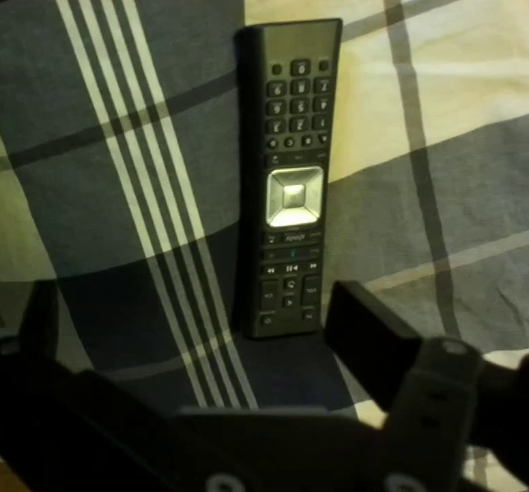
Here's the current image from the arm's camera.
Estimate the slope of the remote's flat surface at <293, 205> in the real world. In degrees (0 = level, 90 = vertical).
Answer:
1 degree.
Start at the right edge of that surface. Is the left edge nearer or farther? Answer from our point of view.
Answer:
Nearer.
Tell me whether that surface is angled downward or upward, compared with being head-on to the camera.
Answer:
Down.
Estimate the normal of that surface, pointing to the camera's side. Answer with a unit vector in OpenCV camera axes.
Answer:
[0.36, 0.30, -0.88]
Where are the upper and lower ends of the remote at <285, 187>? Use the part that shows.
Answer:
<295, 21> and <275, 340>
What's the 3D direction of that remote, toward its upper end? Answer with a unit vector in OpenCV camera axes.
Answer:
[0.05, -0.95, -0.31]
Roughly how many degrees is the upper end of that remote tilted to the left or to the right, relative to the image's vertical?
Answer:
Right by 4 degrees.
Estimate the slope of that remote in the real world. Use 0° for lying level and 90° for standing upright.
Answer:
1 degree.
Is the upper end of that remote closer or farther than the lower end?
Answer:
Closer.
